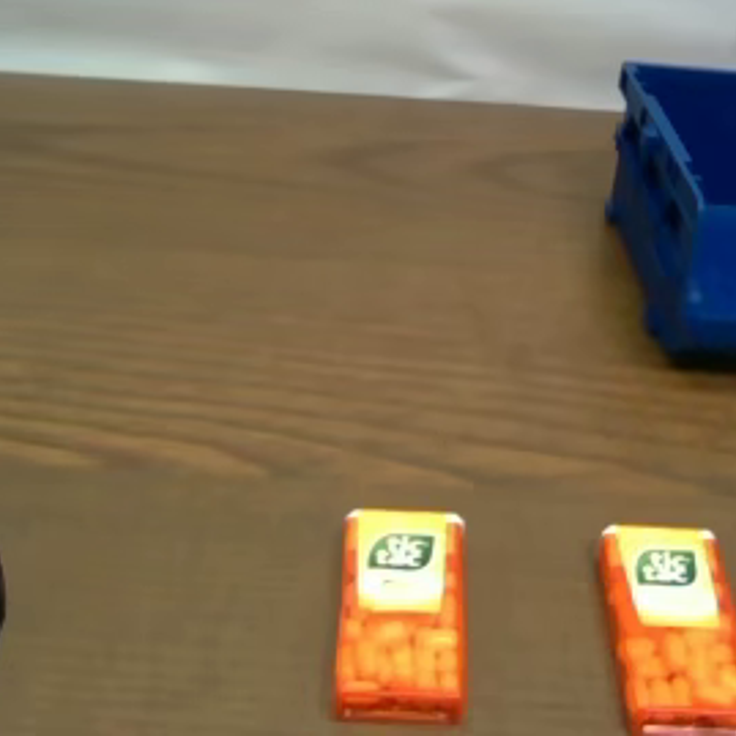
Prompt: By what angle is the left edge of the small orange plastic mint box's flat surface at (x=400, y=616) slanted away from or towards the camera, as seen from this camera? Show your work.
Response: Normal (right, down, forward): x=0.03, y=-0.71, z=-0.70
Result: 3 degrees towards

